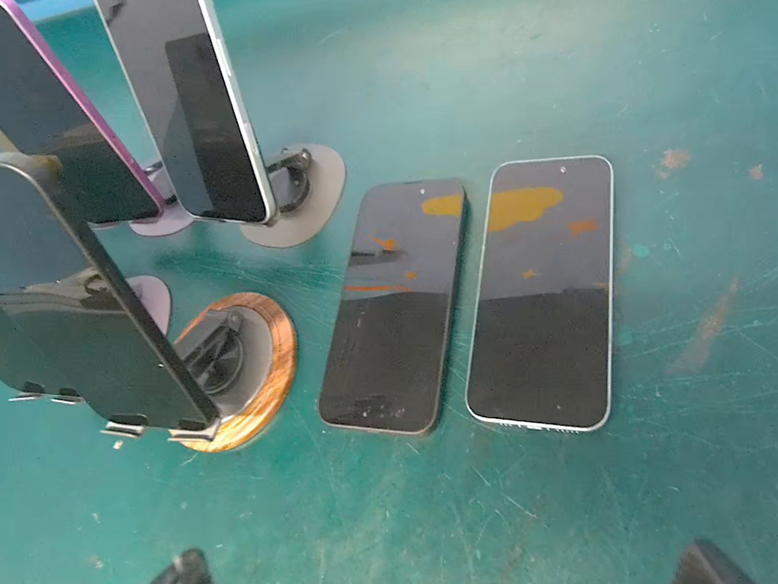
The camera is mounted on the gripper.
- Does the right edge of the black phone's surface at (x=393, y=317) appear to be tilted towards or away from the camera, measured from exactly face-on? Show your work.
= Normal (right, down, forward): x=-0.34, y=-0.43, z=-0.83
Result: towards the camera
